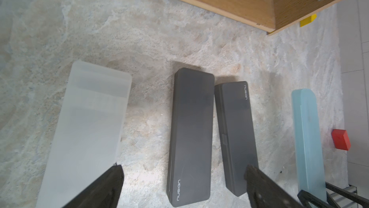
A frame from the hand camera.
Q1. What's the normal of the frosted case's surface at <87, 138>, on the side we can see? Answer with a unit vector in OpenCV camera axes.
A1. x=0.42, y=0.04, z=-0.91

